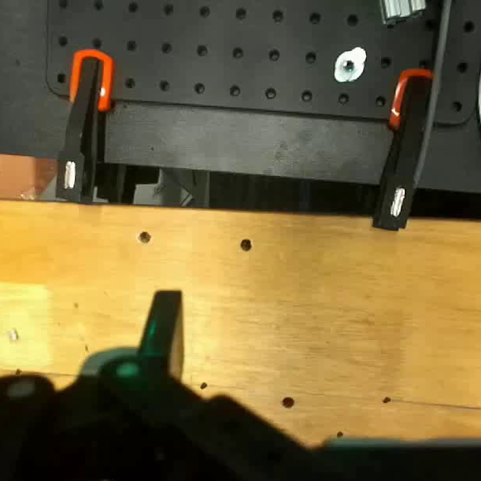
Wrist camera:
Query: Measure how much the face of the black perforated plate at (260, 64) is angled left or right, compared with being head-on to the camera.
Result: 5° left.
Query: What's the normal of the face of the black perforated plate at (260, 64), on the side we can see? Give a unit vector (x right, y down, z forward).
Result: [-0.12, 0.07, -0.99]
